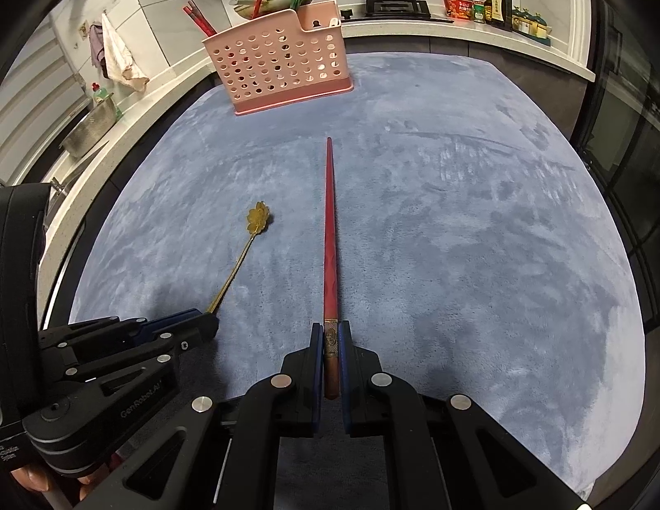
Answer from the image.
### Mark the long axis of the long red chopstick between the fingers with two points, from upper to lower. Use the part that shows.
(329, 137) and (332, 399)

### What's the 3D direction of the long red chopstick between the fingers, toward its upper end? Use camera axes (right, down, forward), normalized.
[-0.01, -0.75, 0.66]

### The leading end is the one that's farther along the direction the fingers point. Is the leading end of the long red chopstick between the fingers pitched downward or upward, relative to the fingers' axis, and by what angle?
37° up

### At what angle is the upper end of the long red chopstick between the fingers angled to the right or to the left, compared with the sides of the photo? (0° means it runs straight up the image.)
1° left

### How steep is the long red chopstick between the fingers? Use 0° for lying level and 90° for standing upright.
10°

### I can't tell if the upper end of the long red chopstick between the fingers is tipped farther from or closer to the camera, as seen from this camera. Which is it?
farther

